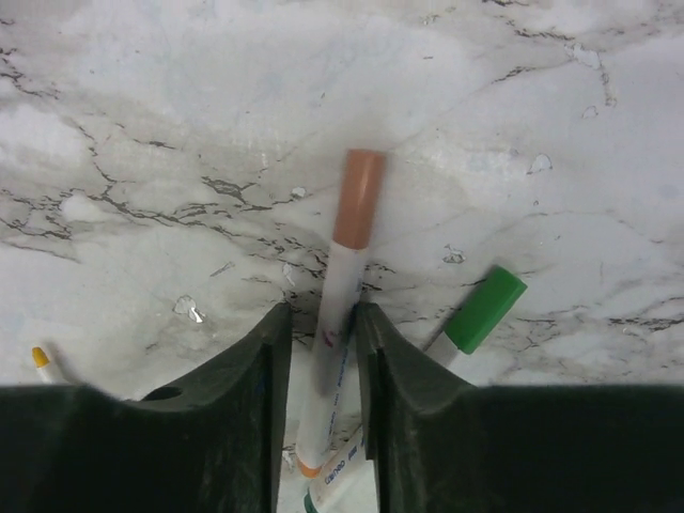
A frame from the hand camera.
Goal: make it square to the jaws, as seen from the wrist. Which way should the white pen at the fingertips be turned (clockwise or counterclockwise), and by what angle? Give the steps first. Ends: upper [367, 150]; lower [306, 476]
Axis, lower to upper (right, down, forward): x=0.18, y=-0.95, z=-0.24
Fingers: x=-0.01, y=-0.77, z=0.64
Result: turn it 13° counterclockwise
